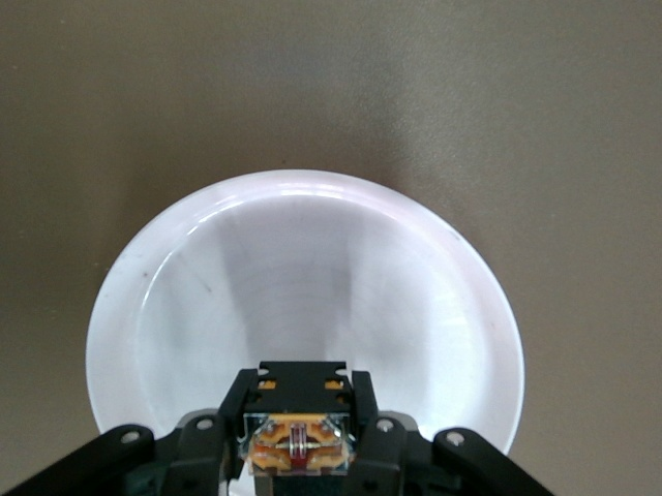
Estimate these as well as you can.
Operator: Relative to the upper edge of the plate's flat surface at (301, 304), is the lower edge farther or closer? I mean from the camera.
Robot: farther
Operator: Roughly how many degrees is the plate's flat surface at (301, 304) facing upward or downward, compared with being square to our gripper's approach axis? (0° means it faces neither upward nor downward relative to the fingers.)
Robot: 8° down
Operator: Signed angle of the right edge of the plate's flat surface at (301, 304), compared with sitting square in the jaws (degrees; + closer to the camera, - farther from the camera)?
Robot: 4
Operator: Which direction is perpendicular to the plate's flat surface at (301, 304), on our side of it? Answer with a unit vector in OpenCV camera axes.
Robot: [-0.07, 0.25, -0.97]
